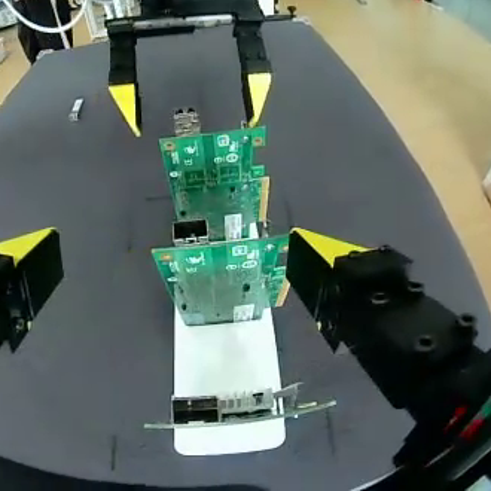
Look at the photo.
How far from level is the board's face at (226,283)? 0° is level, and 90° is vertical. 89 degrees
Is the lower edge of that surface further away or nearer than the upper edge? Further away
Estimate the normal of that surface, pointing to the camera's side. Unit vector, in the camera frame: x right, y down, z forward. x=0.15, y=0.85, z=-0.50
